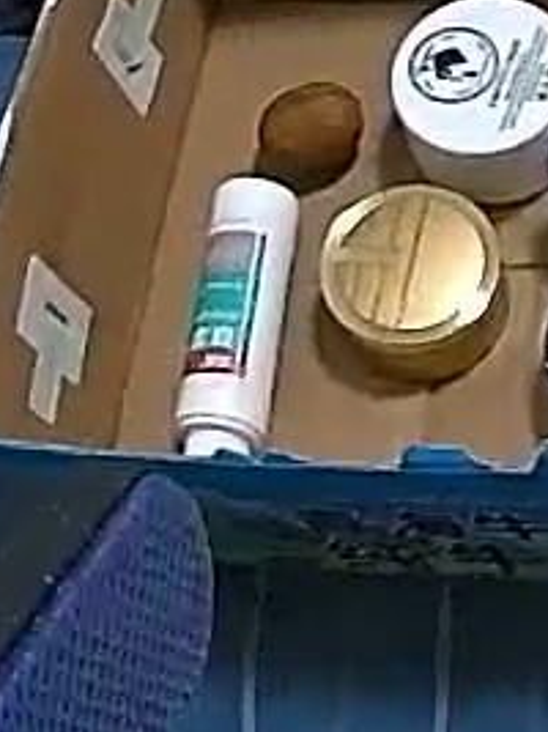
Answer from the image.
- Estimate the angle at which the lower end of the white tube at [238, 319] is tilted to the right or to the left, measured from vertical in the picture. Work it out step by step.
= Ends: lower [216, 462]; upper [262, 176]
Result: Left by 9 deg.
